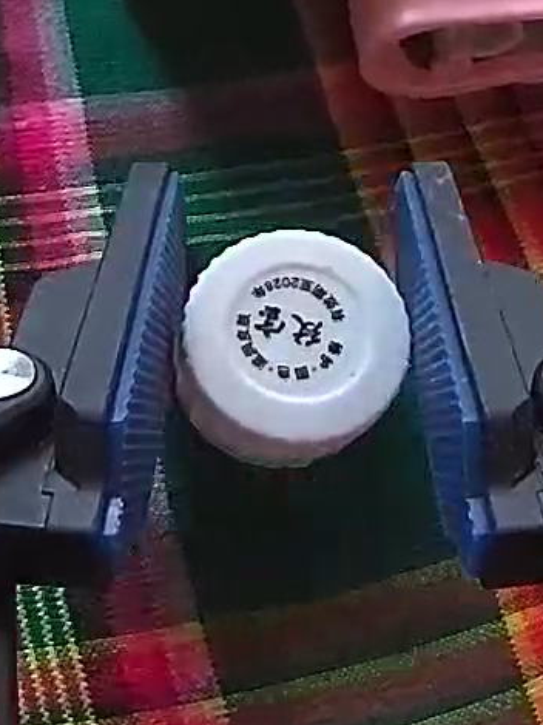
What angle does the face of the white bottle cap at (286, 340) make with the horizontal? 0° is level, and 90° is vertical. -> 4°
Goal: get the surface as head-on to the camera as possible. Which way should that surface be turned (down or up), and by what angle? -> turn it 13° down
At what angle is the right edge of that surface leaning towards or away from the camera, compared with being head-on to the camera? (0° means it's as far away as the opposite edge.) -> 5° away
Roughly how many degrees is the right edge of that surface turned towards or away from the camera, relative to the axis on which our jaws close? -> 4° away
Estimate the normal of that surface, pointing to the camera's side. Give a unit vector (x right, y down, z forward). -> (0.07, -0.21, -0.98)
